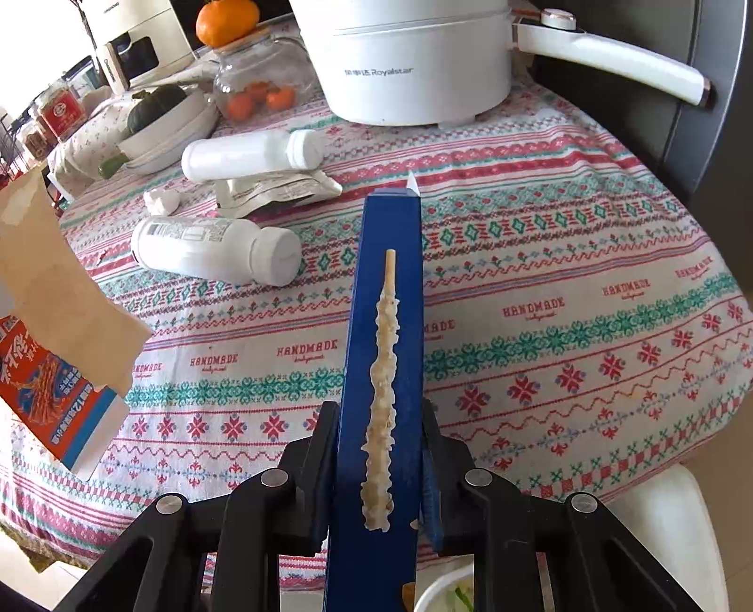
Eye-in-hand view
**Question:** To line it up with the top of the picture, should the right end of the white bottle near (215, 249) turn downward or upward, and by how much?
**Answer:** Turn it upward by 7 degrees

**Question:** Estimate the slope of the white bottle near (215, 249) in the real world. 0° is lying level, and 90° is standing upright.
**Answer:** 5 degrees

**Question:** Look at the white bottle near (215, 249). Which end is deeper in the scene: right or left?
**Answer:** The left end

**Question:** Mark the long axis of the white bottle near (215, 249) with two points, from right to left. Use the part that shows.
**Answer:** (300, 261) and (131, 240)

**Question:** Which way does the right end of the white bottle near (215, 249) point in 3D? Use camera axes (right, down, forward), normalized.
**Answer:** [0.96, 0.19, -0.23]

